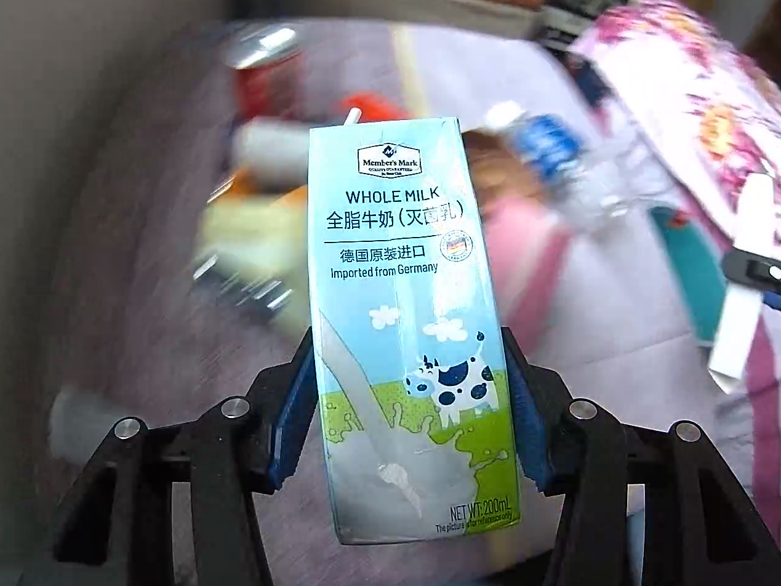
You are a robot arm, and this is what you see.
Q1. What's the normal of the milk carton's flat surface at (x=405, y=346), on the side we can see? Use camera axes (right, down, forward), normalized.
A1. [0.02, -0.23, -0.97]

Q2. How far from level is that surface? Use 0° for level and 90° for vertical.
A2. 12°

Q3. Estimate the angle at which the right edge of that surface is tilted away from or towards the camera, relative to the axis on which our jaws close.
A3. 2° away from the camera

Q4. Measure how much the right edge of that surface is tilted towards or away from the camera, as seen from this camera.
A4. 3° away from the camera

